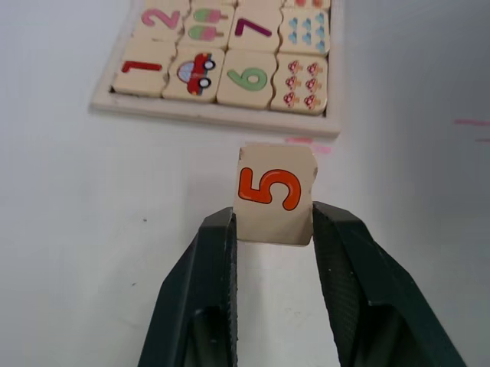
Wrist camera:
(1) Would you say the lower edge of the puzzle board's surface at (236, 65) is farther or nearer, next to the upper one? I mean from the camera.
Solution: nearer
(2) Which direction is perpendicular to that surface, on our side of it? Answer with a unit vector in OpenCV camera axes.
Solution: x=0.03, y=-0.37, z=-0.93
